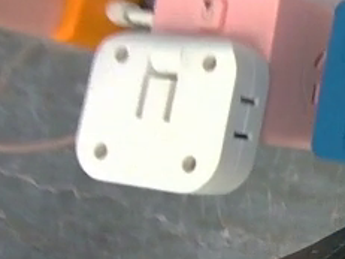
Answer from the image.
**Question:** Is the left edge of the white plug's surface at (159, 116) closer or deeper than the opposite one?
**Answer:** Deeper

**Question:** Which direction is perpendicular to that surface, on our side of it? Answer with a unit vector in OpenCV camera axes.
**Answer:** [-0.73, -0.12, -0.67]

